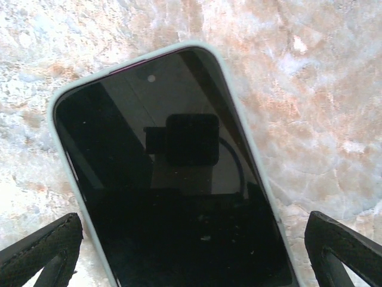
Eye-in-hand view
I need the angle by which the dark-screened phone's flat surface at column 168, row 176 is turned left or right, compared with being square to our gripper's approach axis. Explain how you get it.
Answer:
Normal (right, down, forward): (0.06, 0.01, -1.00)
Fingers: (0.00, -0.46, 0.89)
Result: right by 4°
